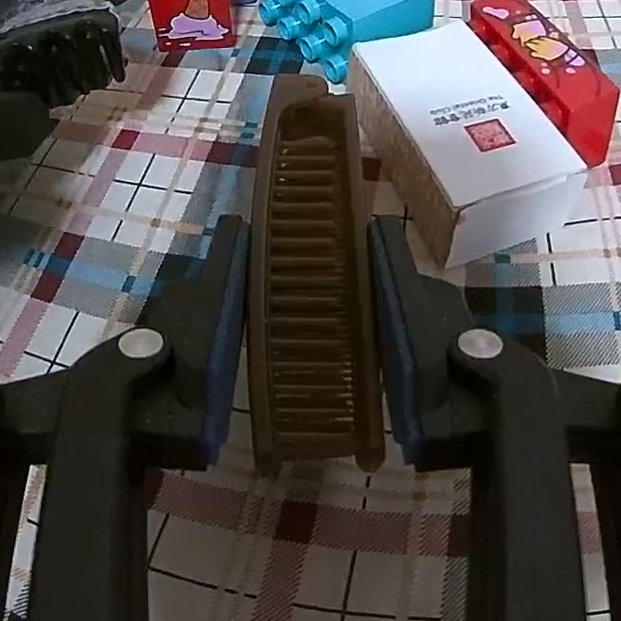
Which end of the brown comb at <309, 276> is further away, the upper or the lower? Upper.
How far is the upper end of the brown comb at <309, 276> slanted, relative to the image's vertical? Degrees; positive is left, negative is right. 1
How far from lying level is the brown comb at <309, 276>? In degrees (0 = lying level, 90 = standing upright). 5 deg.
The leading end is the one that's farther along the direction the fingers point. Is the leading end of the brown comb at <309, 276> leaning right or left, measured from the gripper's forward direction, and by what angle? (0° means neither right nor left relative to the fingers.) Left by 1 deg.
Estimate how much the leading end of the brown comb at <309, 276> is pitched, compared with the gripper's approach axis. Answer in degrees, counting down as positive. -26
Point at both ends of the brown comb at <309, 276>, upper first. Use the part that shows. <304, 75> and <314, 474>
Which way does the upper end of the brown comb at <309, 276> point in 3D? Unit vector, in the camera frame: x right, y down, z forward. x=-0.02, y=-0.90, z=0.44
